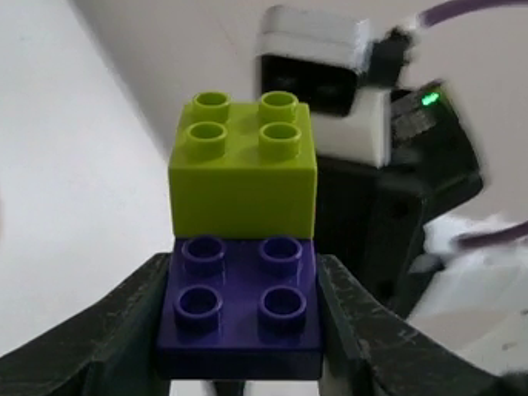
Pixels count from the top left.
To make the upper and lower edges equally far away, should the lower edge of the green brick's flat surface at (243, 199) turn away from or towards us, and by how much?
turn it 34° towards us
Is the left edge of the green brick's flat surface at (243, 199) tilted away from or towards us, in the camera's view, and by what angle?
3° away from us
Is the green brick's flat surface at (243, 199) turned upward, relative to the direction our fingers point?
yes
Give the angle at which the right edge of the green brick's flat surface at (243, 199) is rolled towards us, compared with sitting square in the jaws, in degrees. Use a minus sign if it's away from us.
1
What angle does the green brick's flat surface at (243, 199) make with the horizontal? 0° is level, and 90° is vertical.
88°
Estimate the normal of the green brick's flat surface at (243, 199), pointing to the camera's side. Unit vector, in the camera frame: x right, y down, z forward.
[-0.01, 0.56, -0.83]
